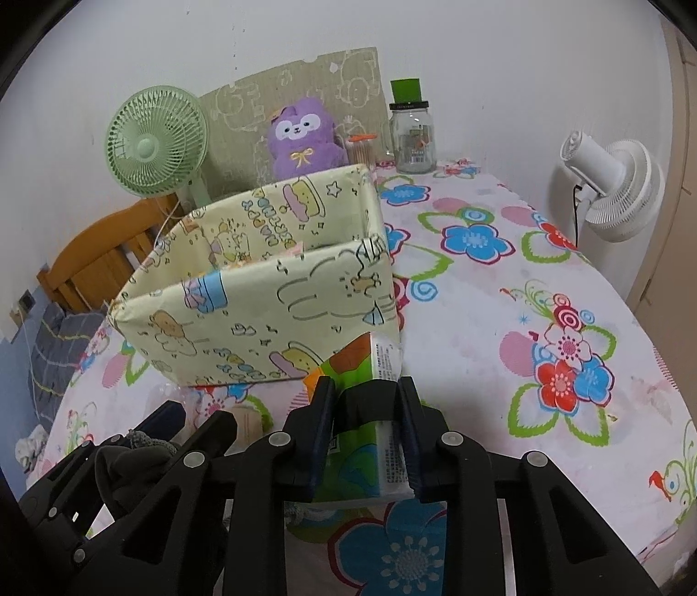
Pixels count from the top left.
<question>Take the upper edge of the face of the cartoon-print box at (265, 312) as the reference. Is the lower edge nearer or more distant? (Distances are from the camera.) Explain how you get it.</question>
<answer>Normal (right, down, forward): (0.04, 0.66, -0.75)
Result: more distant</answer>
